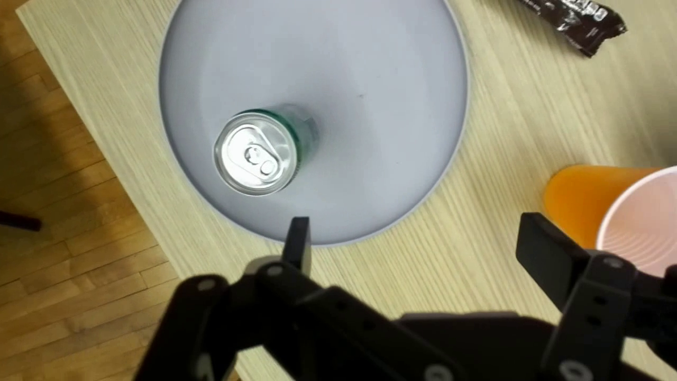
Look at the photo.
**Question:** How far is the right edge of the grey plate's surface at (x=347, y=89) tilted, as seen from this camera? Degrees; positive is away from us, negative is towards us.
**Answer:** -4

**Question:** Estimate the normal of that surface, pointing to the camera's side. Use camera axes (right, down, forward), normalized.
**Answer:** [-0.09, 0.18, -0.98]

